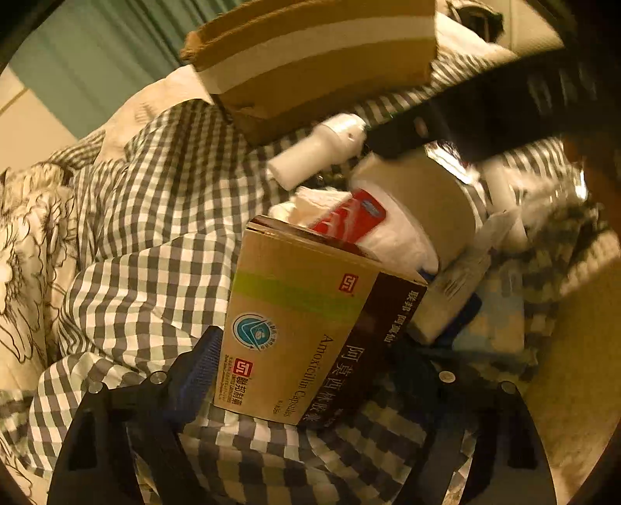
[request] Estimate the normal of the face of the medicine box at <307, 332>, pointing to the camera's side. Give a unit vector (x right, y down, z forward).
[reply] (0.06, 0.29, -0.95)
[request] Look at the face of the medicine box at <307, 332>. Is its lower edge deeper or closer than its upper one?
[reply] Deeper.
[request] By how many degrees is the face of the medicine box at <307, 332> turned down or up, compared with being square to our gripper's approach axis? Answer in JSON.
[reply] {"direction": "down", "degrees": 5}
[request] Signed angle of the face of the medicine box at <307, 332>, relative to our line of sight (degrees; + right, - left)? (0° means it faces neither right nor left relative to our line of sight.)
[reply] 3
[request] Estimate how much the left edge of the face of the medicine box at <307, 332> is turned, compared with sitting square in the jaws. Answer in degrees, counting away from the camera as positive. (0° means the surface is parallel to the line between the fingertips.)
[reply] -1
